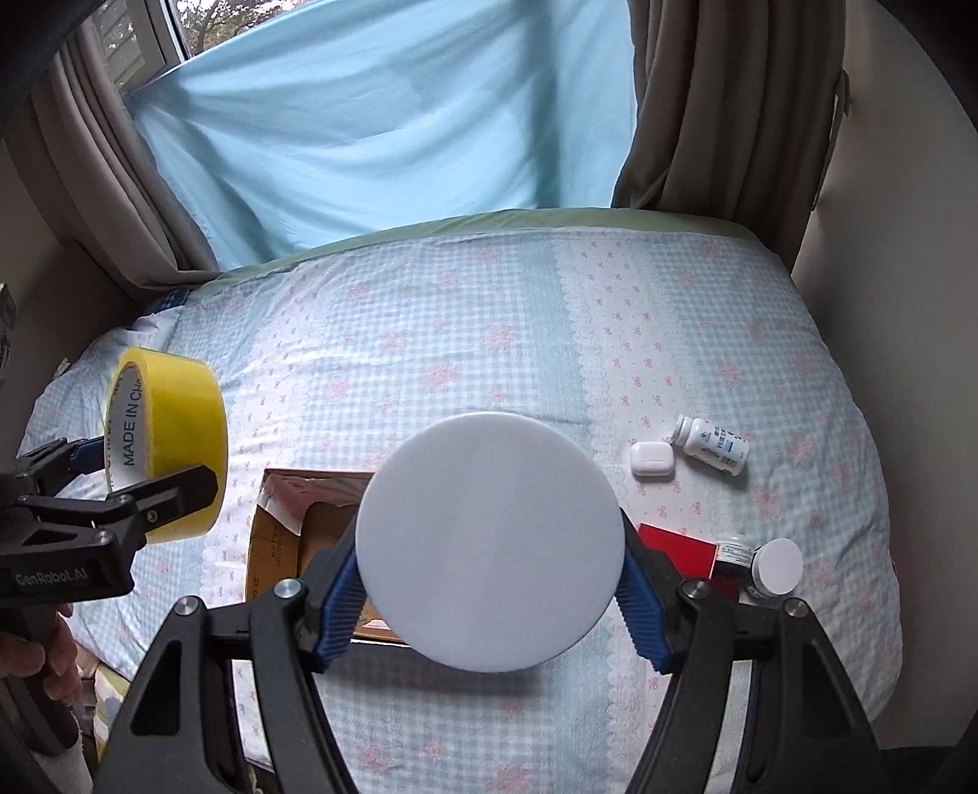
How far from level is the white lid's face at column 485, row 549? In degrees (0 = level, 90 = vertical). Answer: 13 deg
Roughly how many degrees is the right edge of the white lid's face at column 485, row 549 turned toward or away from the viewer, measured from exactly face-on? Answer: Toward the viewer by 4 deg
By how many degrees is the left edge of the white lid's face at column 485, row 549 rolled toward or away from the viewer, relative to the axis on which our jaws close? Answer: Away from the viewer by 4 deg
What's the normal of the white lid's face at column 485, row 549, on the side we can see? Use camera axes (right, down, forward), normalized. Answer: (-0.06, -0.29, -0.95)
